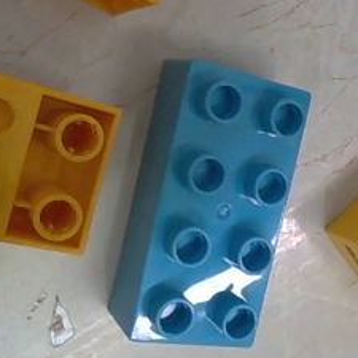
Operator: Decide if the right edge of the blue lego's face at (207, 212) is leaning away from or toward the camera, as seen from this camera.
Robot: Away
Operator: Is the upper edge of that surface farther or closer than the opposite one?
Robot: Closer
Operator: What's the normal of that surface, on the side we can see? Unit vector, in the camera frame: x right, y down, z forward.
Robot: (0.30, 0.15, -0.94)
